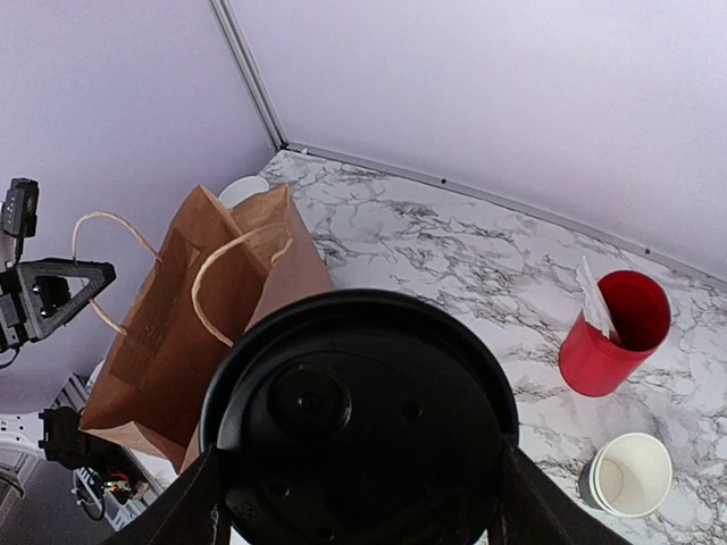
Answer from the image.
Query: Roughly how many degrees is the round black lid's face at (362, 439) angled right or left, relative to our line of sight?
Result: Left by 1°.
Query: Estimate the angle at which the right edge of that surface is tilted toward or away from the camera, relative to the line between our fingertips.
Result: Toward by 2°.
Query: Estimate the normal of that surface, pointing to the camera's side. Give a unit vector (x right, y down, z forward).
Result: [-0.02, -0.21, -0.98]
